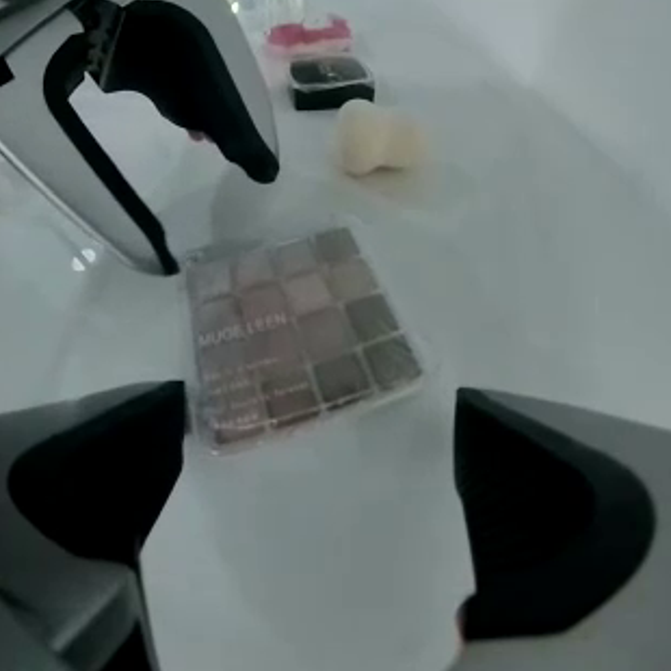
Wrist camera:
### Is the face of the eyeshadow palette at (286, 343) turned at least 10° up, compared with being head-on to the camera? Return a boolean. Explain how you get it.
Normal (right, down, forward): [0.00, -0.37, -0.93]
Result: true

